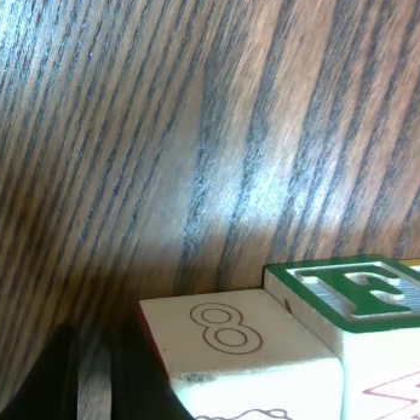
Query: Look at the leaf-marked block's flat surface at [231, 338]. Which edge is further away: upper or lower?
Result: the upper edge
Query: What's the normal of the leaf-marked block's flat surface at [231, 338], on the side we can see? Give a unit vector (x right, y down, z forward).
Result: (0.02, -0.95, -0.32)
